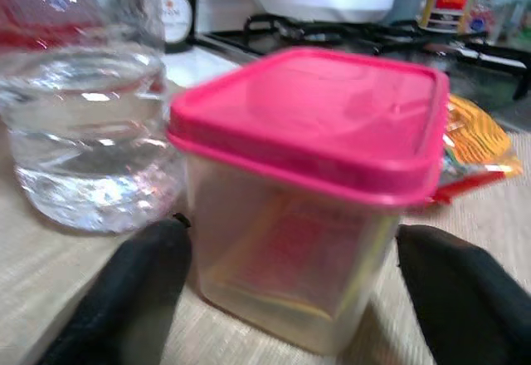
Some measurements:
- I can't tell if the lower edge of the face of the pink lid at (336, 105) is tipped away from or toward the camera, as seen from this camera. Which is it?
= Toward
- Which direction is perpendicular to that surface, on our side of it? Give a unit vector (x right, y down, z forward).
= x=0.06, y=-0.86, z=-0.51
